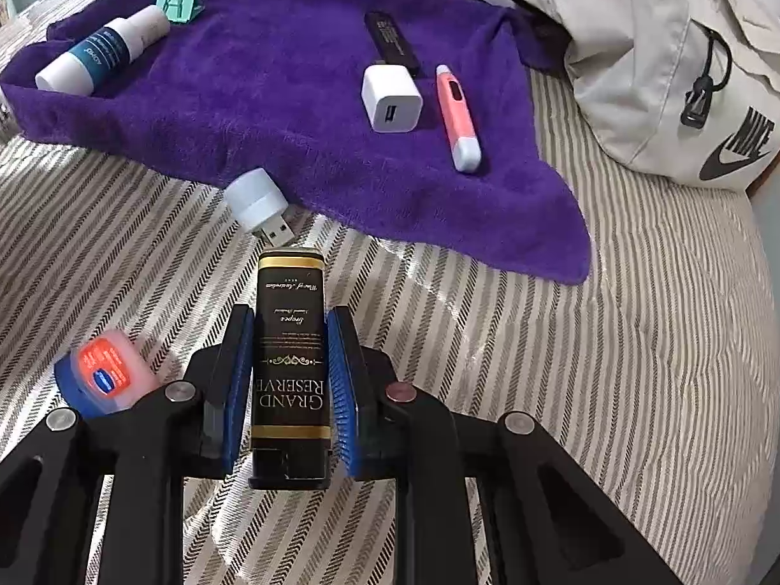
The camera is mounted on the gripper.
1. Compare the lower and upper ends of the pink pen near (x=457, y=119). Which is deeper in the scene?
the upper end
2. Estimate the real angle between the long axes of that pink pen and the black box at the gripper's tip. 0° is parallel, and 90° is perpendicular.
6°
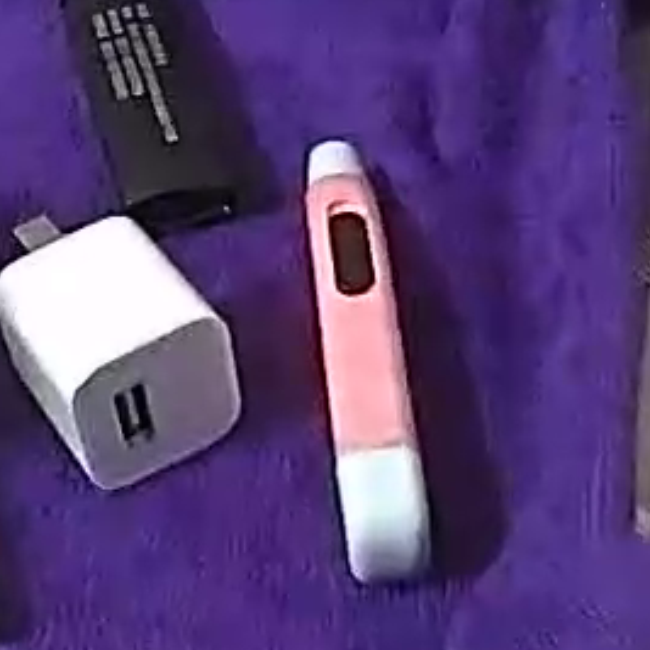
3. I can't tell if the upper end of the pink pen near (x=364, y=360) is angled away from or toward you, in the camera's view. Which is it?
away from me
